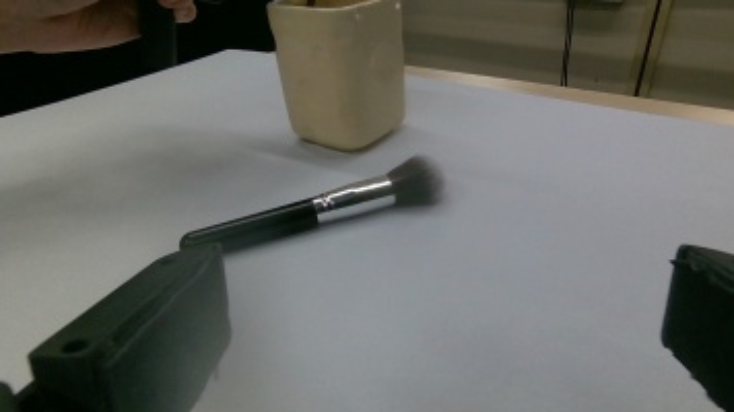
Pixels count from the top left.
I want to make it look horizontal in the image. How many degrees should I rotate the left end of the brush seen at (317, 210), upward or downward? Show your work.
Ends: left (181, 250); right (440, 174)
Result: turn it up by 16 degrees

